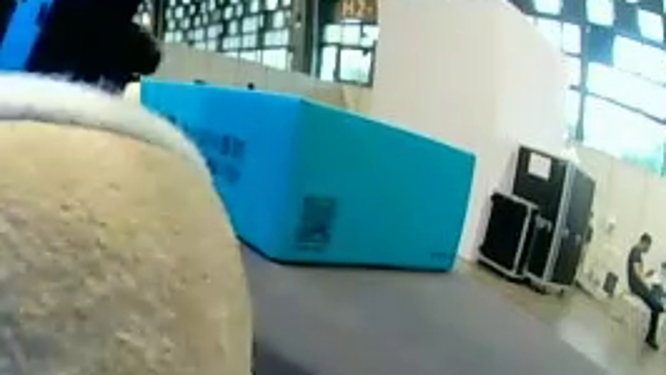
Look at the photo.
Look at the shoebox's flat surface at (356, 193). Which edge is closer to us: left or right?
Left
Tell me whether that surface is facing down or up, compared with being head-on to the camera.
Down
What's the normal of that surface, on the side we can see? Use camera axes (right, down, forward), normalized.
(0.65, 0.24, -0.72)
